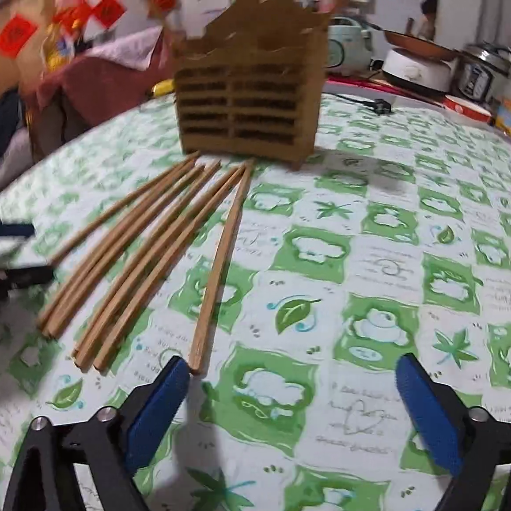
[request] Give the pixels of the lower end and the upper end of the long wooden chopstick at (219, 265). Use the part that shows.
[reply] (193, 373) and (253, 160)
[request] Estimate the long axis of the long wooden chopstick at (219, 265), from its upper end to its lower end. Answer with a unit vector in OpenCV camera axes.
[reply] x=-0.12, y=0.70, z=-0.70
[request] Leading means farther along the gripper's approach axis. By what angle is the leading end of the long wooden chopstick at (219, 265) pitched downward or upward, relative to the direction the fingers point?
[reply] 36 degrees up
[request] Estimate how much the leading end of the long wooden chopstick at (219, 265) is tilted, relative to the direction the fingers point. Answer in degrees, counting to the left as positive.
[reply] -2
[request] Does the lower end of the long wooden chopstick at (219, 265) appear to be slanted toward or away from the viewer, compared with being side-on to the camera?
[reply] Toward
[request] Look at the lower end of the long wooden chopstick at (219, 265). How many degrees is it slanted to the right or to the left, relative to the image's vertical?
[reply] 16 degrees left
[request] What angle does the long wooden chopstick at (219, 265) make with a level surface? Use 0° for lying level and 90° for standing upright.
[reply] 1 degree
